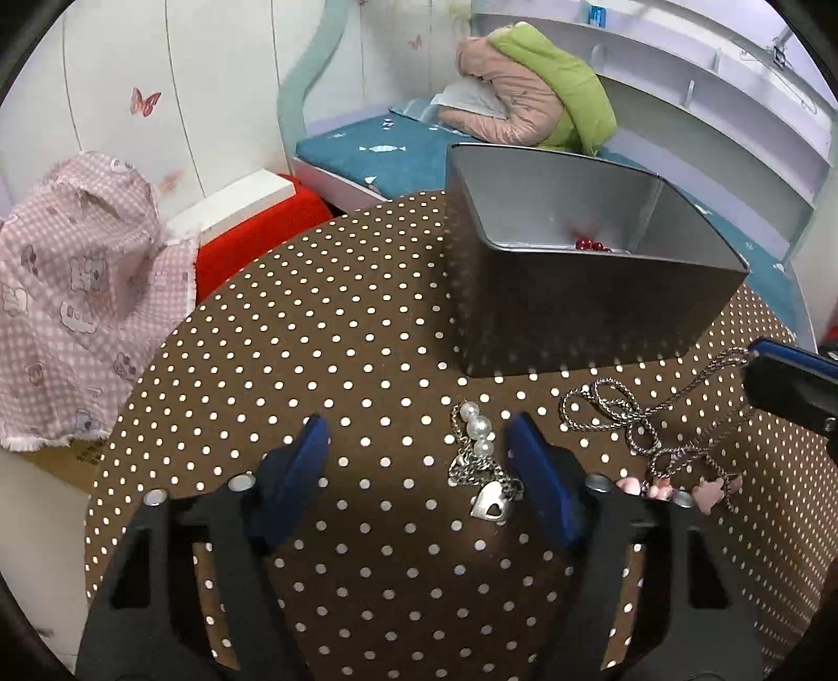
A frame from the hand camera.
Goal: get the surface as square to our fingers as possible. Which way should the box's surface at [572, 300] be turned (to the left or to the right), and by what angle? turn it to the left by 3°
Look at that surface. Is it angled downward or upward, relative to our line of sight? downward
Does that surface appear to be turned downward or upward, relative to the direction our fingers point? downward
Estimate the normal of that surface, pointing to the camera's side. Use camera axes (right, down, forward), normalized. (0.05, 0.80, -0.60)
